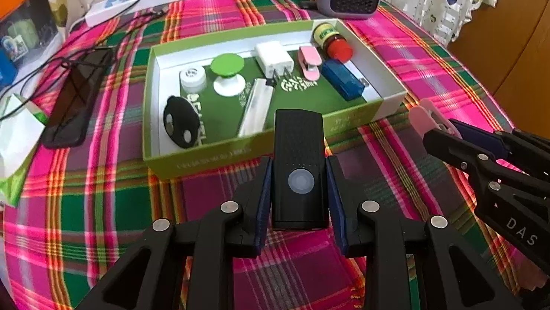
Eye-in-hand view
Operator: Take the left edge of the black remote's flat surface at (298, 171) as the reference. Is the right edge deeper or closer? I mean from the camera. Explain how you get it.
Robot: Normal (right, down, forward): x=0.08, y=-0.40, z=-0.92
Result: Deeper.
